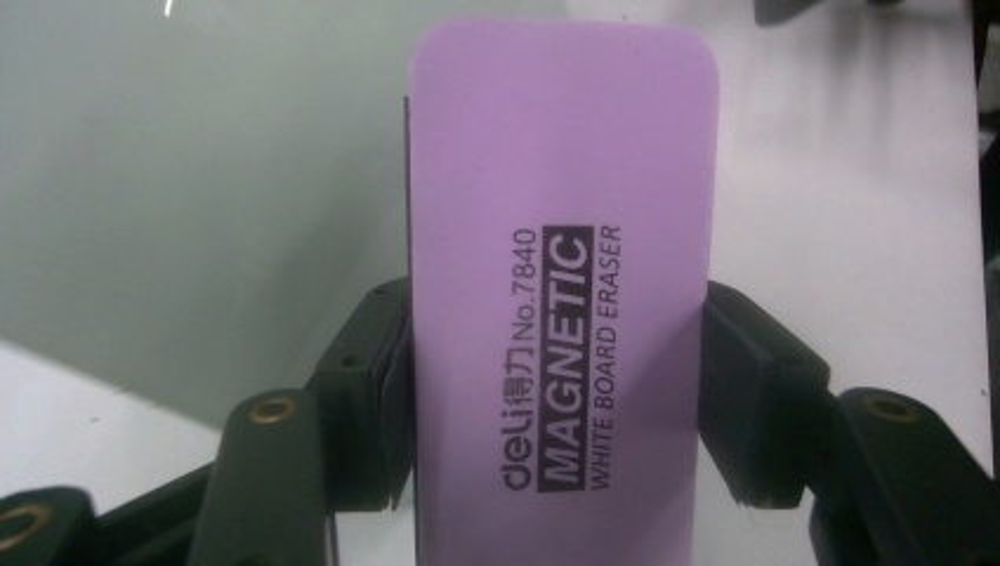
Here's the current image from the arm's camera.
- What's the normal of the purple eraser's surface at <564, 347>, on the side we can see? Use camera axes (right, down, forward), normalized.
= (0.02, 0.14, -0.99)
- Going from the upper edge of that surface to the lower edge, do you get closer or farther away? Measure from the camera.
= farther away
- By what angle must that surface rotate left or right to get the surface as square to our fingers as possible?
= turn it 1 deg left
